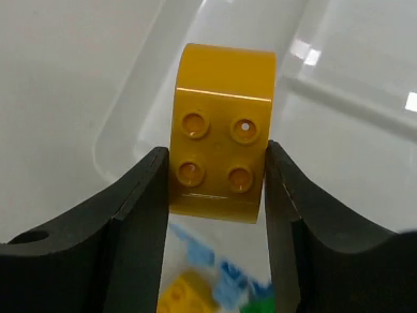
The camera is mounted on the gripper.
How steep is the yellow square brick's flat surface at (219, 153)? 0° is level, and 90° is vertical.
30 deg
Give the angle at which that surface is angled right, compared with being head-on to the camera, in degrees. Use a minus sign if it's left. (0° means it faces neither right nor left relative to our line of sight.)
-2
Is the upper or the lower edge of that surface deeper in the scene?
lower
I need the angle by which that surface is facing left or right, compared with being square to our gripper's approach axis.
0 deg
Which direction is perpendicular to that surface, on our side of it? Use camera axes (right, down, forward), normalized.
x=-0.06, y=0.36, z=-0.93
